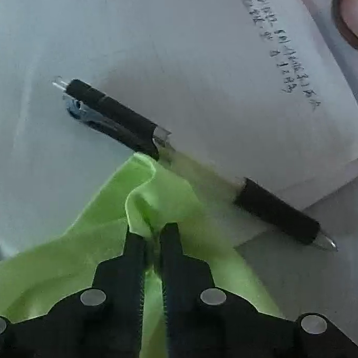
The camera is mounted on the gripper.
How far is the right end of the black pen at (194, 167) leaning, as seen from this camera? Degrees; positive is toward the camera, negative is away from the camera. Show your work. Ends: right (336, 249); left (51, 85)
Axis, left to right (right, down, forward): [0.87, 0.50, -0.01]
Result: -1
